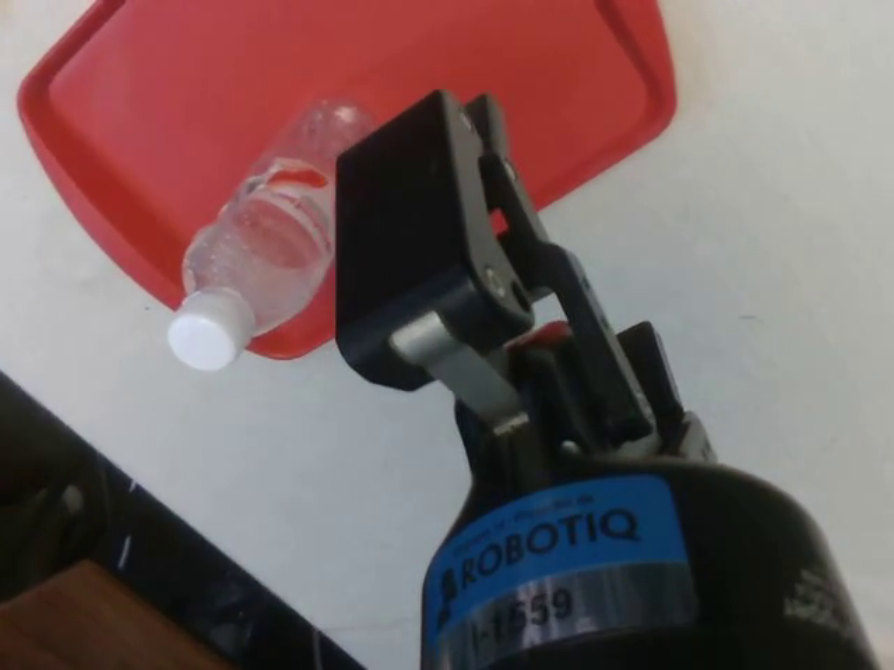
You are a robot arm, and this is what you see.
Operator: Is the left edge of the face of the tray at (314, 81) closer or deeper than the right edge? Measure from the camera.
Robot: deeper
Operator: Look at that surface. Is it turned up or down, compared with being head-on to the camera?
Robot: down
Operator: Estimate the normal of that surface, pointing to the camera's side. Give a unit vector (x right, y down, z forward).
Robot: [-0.15, 0.56, -0.81]
